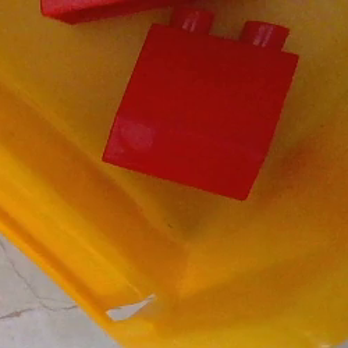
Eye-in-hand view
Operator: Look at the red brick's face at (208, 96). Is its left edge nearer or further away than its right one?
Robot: Nearer
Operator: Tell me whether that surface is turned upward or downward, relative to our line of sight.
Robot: Upward
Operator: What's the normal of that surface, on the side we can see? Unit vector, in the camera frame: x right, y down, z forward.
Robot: x=0.19, y=-0.30, z=-0.94
